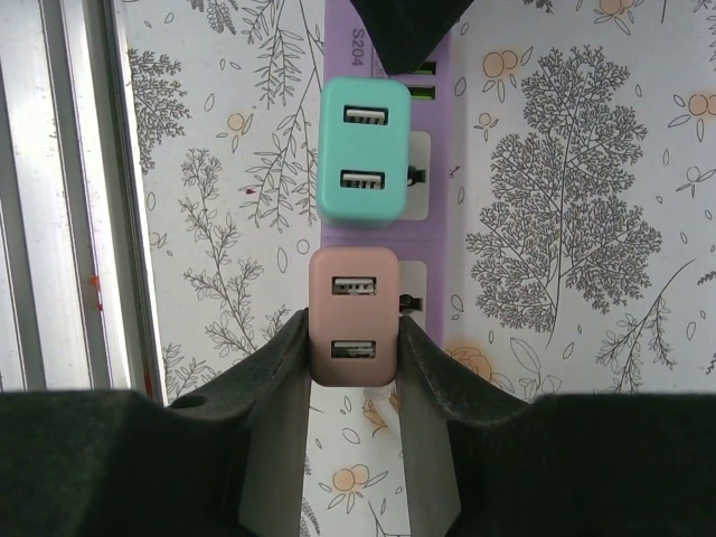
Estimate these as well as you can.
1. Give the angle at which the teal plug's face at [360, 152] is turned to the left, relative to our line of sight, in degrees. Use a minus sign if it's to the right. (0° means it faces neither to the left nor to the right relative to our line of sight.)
-5
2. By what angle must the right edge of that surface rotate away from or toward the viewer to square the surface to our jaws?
Turn it 5 deg toward the viewer
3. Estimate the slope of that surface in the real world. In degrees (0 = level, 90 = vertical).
4 deg
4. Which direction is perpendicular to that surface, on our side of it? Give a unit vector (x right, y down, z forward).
(0.09, 0.06, -0.99)
